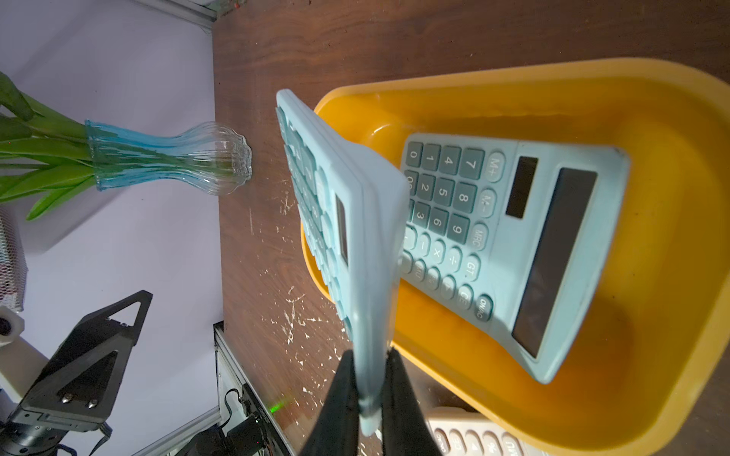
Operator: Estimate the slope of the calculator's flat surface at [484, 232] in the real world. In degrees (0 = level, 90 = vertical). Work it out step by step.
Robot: Normal (right, down, forward): [-0.79, 0.10, -0.61]
Up: [-0.68, 0.16, -0.71]
Result: 9 degrees
